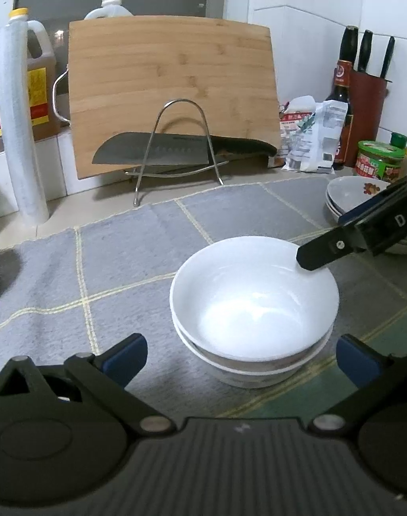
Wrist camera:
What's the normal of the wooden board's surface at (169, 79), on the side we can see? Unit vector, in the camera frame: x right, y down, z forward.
x=0.41, y=0.25, z=-0.88
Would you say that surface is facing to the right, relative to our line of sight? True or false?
true
